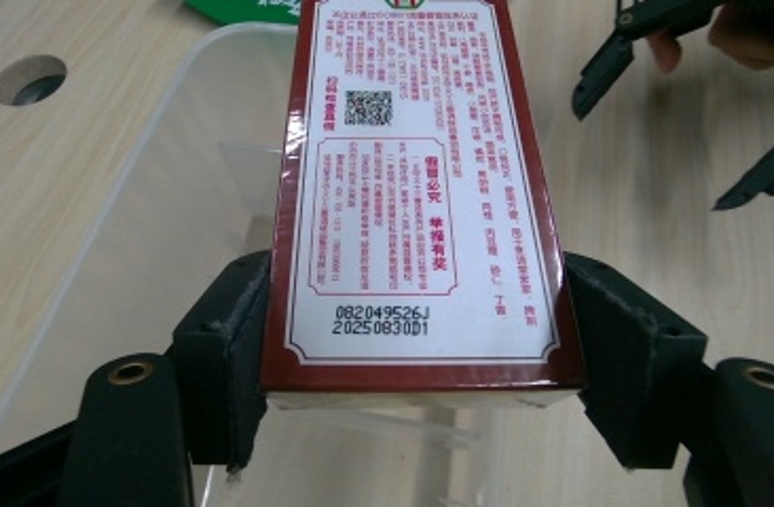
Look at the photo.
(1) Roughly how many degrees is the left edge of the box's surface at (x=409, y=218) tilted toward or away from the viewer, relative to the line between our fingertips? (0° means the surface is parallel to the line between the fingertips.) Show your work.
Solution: Normal (right, down, forward): x=0.03, y=-0.44, z=-0.90
Line between the fingertips: x=1.00, y=0.01, z=0.03
Result: 0 degrees
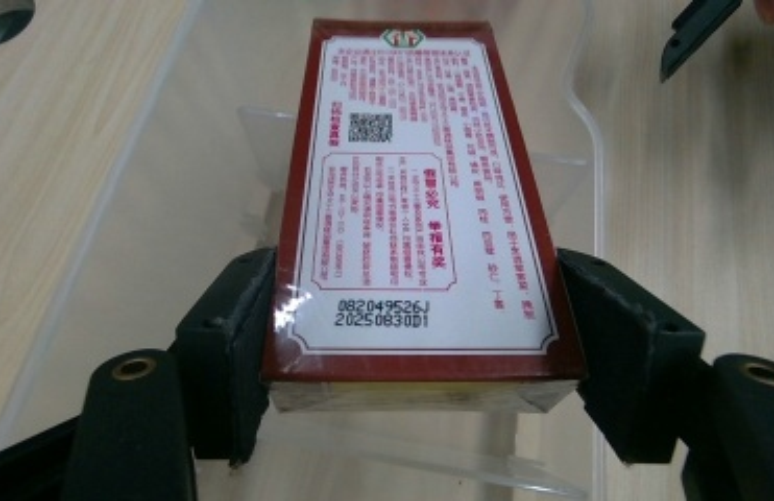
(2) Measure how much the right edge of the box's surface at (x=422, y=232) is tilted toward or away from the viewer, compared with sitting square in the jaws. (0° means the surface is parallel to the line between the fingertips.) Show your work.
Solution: Normal (right, down, forward): x=0.03, y=-0.55, z=-0.84
Line between the fingertips: x=1.00, y=0.01, z=0.02
Result: 0 degrees
